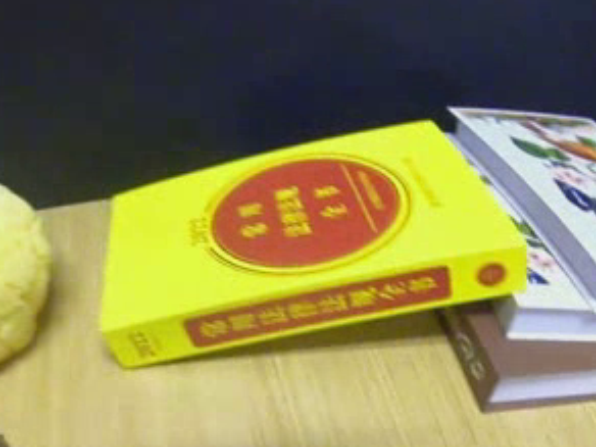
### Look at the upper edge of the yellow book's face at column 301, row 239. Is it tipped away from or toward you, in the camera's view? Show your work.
Normal (right, down, forward): x=-0.22, y=-0.78, z=-0.58
Result: Away

